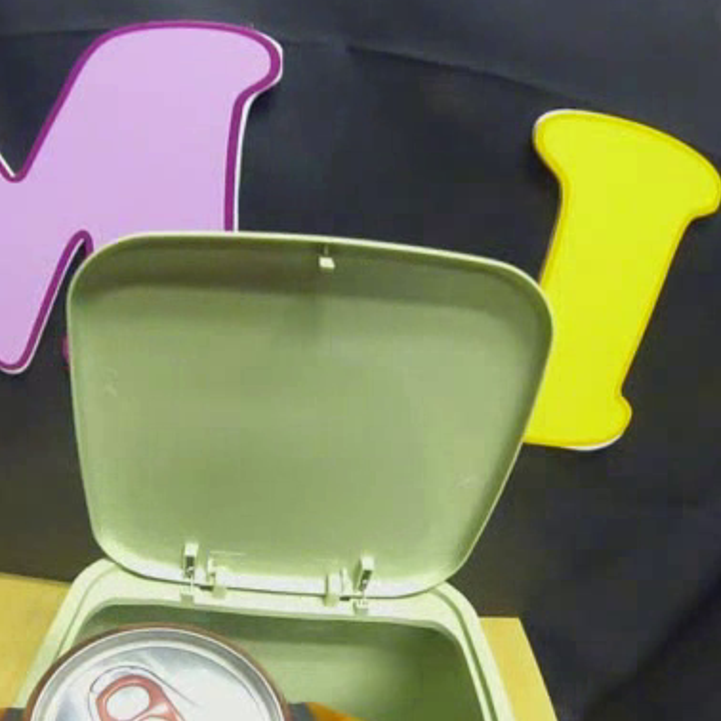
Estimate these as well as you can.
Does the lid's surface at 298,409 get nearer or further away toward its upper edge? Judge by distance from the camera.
Nearer.
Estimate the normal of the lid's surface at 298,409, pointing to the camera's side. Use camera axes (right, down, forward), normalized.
(0.08, 0.41, -0.91)
